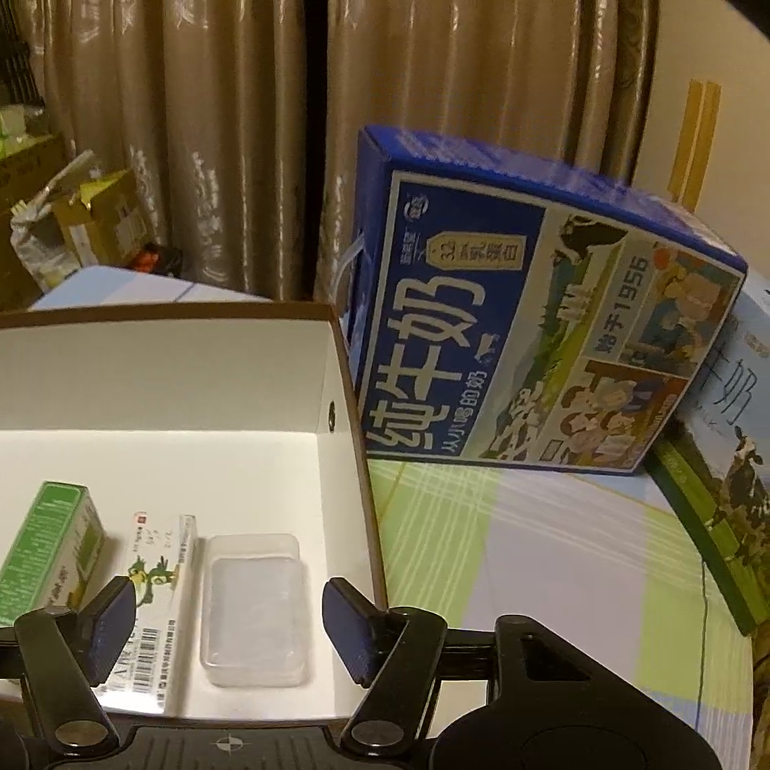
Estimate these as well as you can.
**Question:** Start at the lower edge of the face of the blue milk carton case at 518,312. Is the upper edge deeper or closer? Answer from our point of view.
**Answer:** Closer.

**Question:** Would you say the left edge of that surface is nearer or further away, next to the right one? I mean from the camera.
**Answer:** Nearer.

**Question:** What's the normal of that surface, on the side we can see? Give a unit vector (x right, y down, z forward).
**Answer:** x=0.11, y=0.65, z=-0.75

